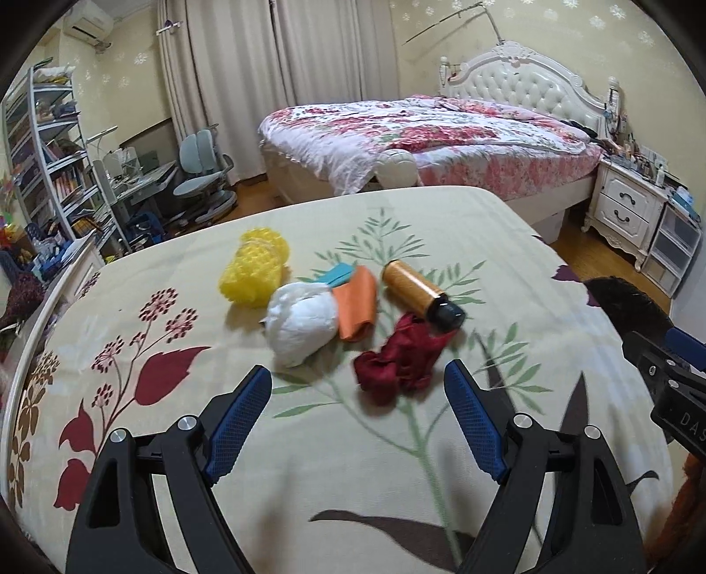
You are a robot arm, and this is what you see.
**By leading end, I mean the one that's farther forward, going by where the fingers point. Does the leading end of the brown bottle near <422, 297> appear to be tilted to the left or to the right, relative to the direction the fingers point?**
left

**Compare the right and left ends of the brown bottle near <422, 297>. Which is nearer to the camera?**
right

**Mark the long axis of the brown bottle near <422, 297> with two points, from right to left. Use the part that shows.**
<458, 328> and <385, 266>

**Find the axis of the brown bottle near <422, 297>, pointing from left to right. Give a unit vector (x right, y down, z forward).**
[0.56, 0.56, -0.61]

